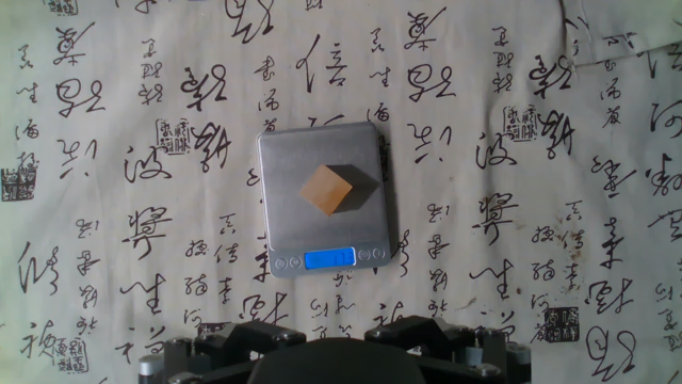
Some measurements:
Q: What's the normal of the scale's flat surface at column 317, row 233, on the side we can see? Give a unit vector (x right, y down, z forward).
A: x=0.01, y=0.00, z=-1.00
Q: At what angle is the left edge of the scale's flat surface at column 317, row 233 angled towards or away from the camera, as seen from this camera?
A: 3° away
